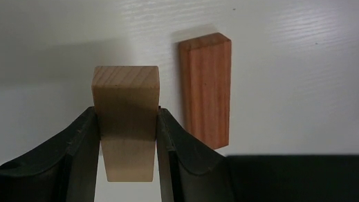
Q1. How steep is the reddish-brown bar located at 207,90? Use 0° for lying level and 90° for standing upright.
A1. 1°

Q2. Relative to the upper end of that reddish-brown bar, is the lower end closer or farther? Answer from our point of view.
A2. Farther

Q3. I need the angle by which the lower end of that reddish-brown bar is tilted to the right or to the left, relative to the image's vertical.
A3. Right by 3°

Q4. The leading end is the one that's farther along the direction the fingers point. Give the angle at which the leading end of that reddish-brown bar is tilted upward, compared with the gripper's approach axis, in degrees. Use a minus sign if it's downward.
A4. 71

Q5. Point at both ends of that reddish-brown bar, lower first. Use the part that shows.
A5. 210,148 and 204,34

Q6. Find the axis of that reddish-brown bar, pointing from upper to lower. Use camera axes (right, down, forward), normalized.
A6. x=0.09, y=0.80, z=0.59

